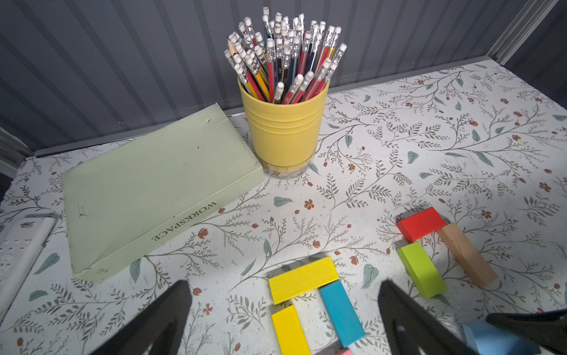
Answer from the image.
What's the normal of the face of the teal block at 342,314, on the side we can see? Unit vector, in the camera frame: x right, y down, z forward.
x=-0.02, y=-0.53, z=-0.85
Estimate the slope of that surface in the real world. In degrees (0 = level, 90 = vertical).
0°
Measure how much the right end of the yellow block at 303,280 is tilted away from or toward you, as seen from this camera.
6° away
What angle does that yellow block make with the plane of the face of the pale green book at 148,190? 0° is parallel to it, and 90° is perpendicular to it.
1°
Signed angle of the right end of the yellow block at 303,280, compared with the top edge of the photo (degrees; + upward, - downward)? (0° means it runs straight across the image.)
23
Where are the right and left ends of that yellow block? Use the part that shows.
335,266 and 271,293
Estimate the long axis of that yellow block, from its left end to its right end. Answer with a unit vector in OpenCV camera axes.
x=0.94, y=-0.29, z=0.16
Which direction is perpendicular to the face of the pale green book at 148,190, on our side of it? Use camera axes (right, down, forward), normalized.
x=0.00, y=-0.51, z=-0.86
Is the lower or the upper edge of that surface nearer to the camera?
lower
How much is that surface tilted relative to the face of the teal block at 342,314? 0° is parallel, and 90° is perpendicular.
2°
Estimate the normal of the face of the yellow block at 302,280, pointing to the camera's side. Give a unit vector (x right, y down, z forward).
x=-0.01, y=-0.52, z=-0.86
